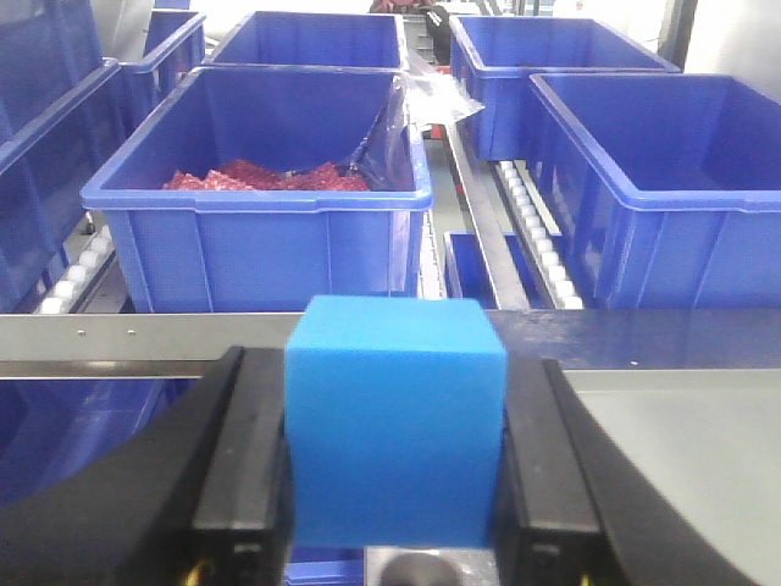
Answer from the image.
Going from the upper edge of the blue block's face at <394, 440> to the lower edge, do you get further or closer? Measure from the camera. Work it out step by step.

Normal (right, down, forward): [0.00, 0.46, -0.89]
Result: further

